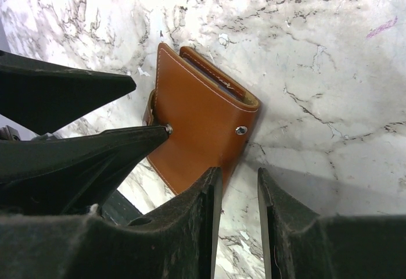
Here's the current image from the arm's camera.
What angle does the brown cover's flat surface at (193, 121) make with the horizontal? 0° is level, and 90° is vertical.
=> 2 degrees
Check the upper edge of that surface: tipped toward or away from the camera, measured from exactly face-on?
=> toward the camera
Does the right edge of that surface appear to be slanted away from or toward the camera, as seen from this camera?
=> toward the camera
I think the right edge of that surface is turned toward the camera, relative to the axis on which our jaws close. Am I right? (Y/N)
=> Y
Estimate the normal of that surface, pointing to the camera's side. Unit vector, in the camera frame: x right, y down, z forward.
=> [-0.73, 0.30, -0.62]
